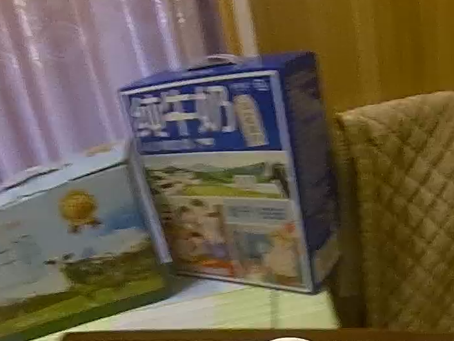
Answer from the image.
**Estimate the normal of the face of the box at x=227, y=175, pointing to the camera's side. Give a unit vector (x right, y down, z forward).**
x=-0.51, y=0.37, z=-0.77

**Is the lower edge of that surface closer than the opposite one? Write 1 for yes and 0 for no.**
0

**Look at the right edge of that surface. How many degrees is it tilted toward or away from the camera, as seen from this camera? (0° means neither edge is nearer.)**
34 degrees toward

